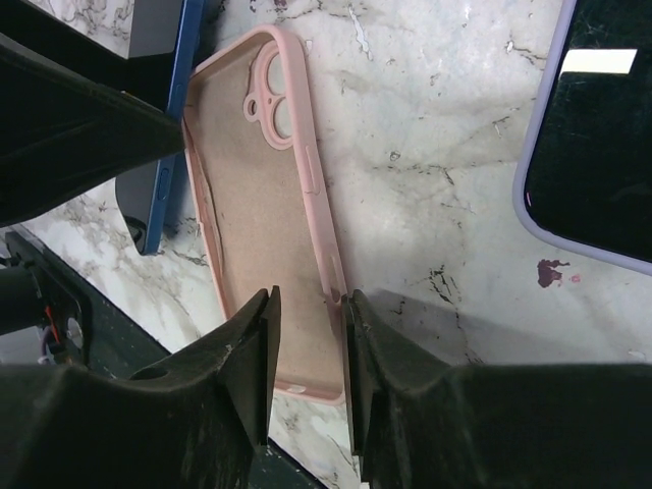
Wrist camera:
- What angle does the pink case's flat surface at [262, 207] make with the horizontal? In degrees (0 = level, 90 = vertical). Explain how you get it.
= Normal (right, down, forward): x=-0.63, y=0.20, z=-0.75
Up: x=-0.62, y=0.19, z=-0.76
Result: 1°
